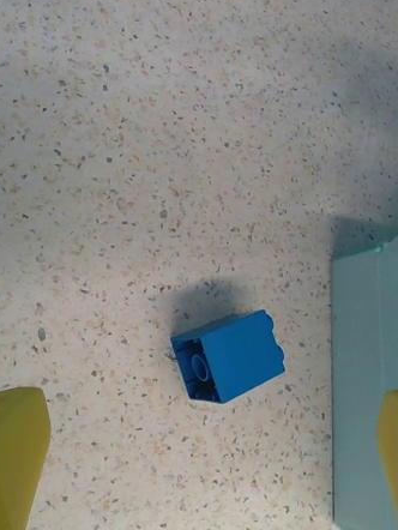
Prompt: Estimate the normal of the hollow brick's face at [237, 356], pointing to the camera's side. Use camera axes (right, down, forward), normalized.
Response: (0.47, -0.20, -0.86)

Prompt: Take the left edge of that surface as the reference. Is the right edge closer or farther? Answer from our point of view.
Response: Farther

